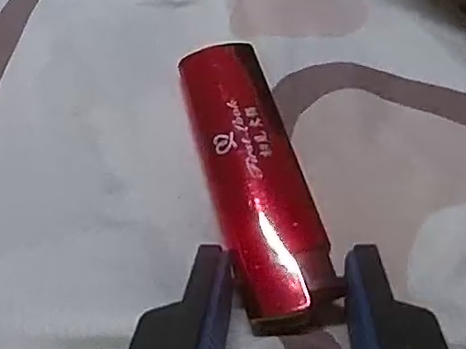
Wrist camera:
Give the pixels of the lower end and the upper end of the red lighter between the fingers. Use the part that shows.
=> (306, 326) and (209, 47)
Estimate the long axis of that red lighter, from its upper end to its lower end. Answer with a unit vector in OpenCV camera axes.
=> (0.26, 0.80, -0.54)
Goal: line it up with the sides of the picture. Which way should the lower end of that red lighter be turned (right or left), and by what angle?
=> turn it left by 19°
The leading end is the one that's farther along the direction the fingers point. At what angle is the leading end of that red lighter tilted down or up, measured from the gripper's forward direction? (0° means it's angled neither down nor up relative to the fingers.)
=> up by 36°
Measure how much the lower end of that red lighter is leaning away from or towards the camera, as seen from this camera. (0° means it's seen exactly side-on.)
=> towards the camera by 33°
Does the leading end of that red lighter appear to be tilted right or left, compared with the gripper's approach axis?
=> left
